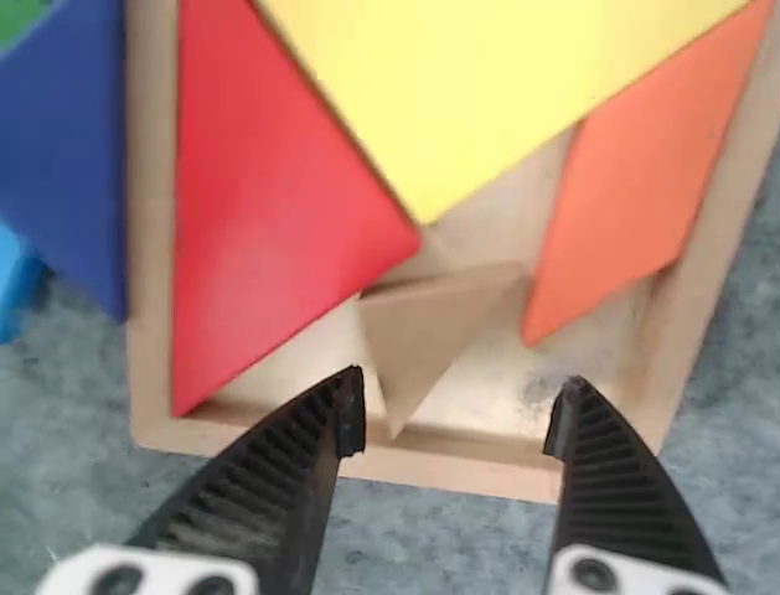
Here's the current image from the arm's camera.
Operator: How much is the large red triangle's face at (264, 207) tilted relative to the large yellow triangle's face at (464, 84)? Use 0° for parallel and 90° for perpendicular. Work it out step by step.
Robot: Normal (right, down, forward): (-0.10, 0.35, -0.93)
Other normal: (-0.11, 0.35, -0.93)
Result: 0 degrees.
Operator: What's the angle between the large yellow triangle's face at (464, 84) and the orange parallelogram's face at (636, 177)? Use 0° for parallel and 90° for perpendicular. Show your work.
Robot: Normal (right, down, forward): (-0.11, 0.35, -0.93)
Other normal: (-0.11, 0.34, -0.94)
Result: 1 degree.
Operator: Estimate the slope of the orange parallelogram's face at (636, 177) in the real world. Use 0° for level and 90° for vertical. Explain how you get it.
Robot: Normal (right, down, forward): (-0.11, 0.34, -0.94)
Up: (-0.08, 0.34, -0.94)
Result: 2 degrees.
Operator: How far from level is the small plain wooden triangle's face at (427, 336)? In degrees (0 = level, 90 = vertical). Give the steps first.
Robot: Normal (right, down, forward): (-0.05, 0.34, -0.94)
Up: (-0.08, 0.34, -0.94)
Result: 2 degrees.
